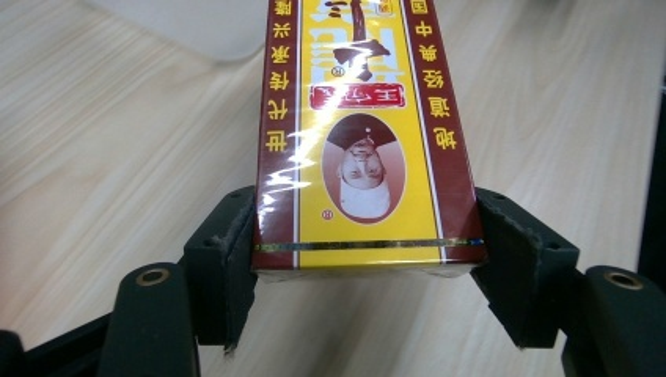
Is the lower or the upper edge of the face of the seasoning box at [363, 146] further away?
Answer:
the upper edge
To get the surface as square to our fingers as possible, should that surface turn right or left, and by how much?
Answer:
turn it left by 1°
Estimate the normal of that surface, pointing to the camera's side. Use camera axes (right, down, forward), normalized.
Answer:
x=0.02, y=-0.39, z=-0.92
